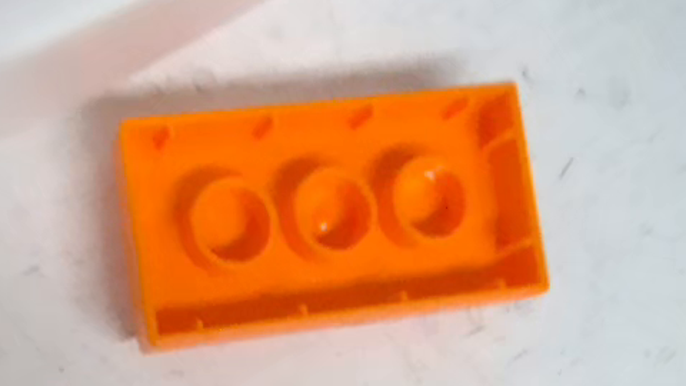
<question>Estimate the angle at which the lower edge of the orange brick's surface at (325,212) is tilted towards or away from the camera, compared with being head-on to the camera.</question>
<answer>12 degrees towards the camera.</answer>
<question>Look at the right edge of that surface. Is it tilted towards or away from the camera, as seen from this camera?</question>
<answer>Away from the camera.</answer>
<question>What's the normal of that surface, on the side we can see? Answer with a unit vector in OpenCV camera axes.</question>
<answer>(0.39, -0.21, -0.89)</answer>
